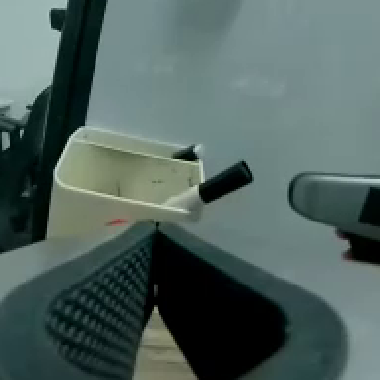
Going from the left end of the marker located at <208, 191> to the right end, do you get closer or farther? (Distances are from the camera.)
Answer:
Closer.
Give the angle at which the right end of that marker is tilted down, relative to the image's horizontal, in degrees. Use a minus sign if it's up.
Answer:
-24
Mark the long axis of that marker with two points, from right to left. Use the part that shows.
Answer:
<250, 172> and <166, 209>
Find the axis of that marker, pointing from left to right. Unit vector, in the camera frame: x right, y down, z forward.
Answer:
[0.85, -0.38, -0.38]
